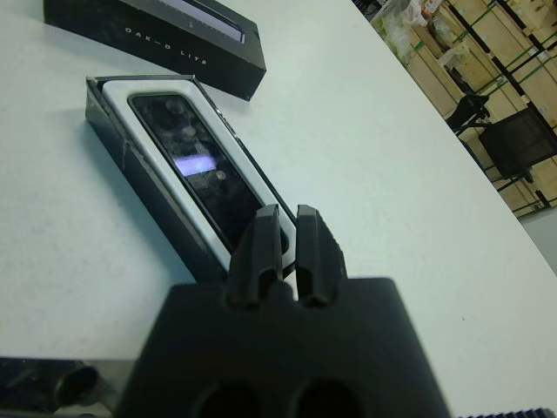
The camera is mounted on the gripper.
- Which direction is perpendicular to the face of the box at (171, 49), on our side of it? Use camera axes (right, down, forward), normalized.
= [0.18, 0.85, -0.50]
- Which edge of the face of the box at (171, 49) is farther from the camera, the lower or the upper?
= the lower edge
